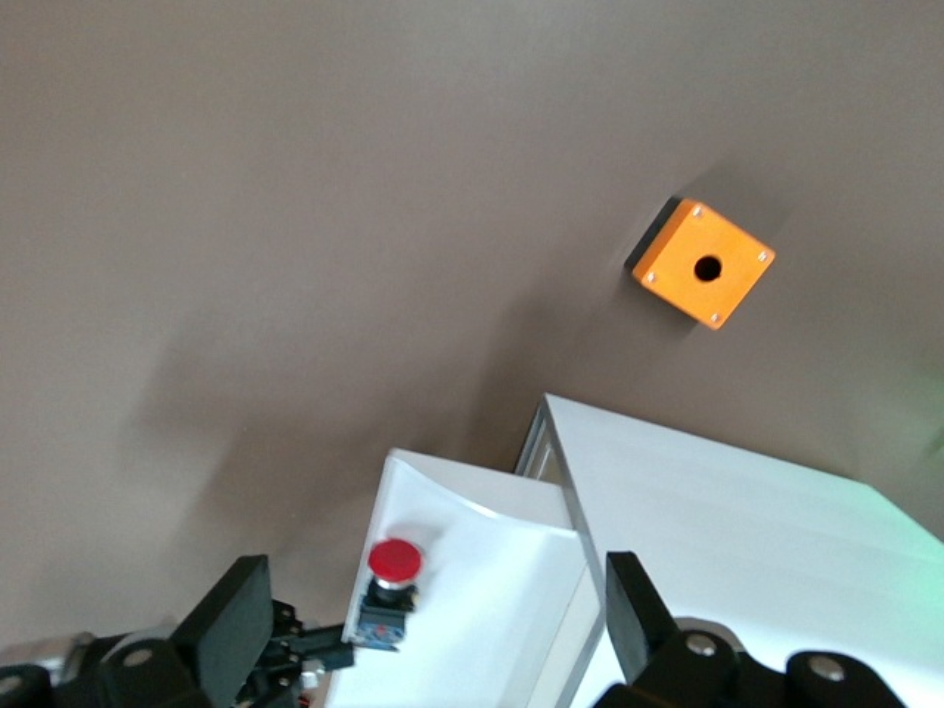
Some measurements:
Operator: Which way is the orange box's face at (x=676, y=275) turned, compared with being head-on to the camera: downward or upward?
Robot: down
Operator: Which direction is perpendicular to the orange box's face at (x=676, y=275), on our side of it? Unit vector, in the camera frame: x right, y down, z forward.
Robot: (-0.01, 0.36, -0.93)
